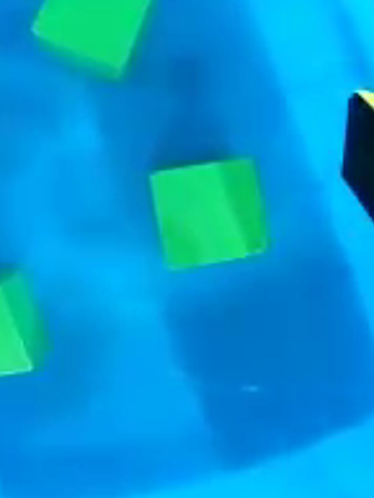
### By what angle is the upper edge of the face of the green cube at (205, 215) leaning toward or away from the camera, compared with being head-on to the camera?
5 degrees toward

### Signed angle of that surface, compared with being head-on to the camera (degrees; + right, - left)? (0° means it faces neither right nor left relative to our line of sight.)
6

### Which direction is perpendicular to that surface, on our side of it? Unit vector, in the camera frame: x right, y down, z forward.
x=0.07, y=0.15, z=-0.99

